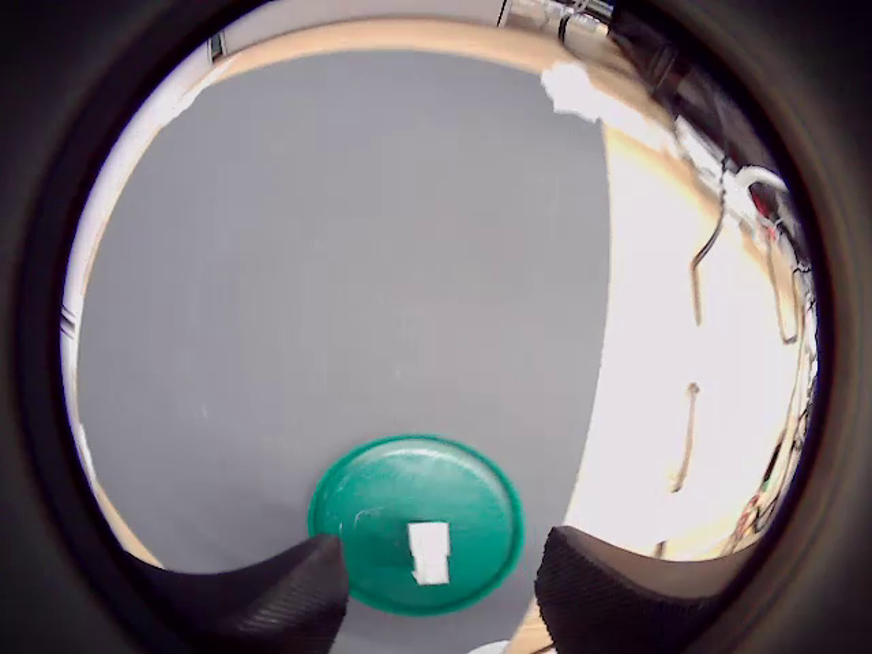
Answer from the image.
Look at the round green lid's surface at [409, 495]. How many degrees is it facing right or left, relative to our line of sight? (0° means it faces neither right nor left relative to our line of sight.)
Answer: 0 degrees
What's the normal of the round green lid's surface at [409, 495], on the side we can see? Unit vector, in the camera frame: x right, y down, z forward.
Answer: x=0.07, y=-0.21, z=-0.97
